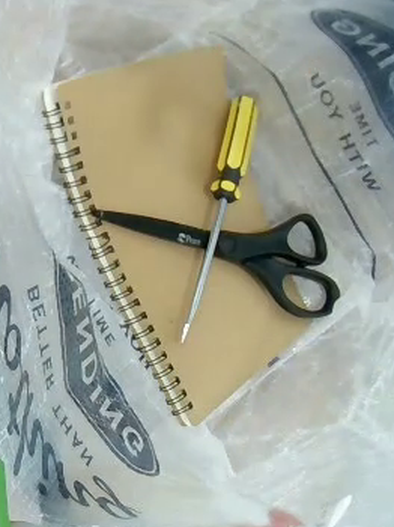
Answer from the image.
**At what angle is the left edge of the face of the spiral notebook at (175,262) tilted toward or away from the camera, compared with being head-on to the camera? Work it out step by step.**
Normal (right, down, forward): (0.69, -0.05, -0.72)
Result: Toward by 41°.

